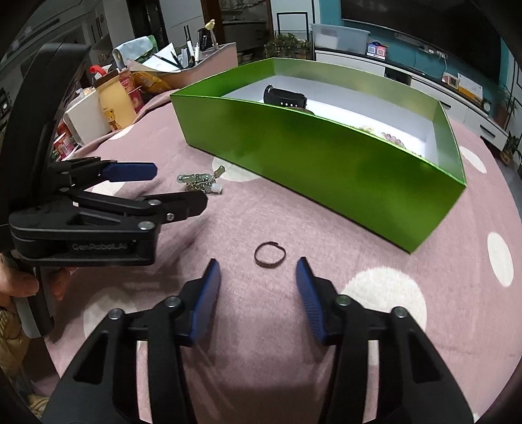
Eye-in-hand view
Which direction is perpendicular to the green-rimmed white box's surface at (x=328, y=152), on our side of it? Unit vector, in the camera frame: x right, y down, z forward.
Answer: x=-0.61, y=0.67, z=-0.43
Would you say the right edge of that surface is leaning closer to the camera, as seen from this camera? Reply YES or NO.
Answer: YES
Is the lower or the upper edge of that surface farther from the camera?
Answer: The lower edge
